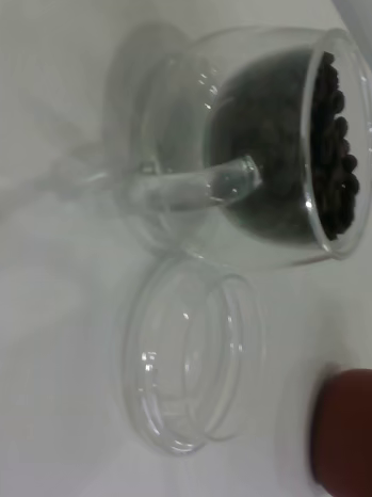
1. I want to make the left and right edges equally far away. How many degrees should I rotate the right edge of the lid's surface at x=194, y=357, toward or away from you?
turn it 59 degrees toward me
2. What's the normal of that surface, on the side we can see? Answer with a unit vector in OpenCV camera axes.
[0.84, 0.03, -0.54]
